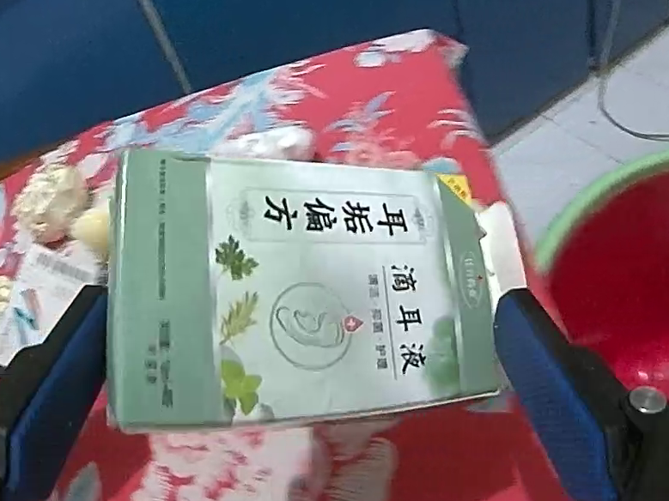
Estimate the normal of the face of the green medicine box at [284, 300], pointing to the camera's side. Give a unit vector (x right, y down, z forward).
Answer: x=0.39, y=-0.31, z=-0.87
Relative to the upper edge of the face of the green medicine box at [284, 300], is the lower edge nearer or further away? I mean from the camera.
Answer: nearer
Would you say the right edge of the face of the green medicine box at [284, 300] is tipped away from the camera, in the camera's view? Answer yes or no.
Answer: yes
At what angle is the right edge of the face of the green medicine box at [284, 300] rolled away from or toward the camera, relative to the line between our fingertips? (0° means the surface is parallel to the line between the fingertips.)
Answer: away by 20°
